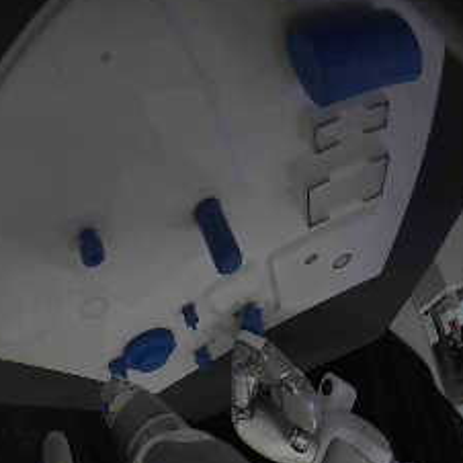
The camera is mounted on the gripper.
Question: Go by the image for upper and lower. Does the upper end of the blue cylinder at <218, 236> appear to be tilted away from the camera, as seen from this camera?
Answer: yes

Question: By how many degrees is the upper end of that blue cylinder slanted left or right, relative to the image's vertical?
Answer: left by 24 degrees

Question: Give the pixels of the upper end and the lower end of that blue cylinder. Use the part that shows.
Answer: <202, 202> and <233, 271>

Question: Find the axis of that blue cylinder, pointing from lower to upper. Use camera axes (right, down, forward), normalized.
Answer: x=-0.41, y=-0.75, z=0.51

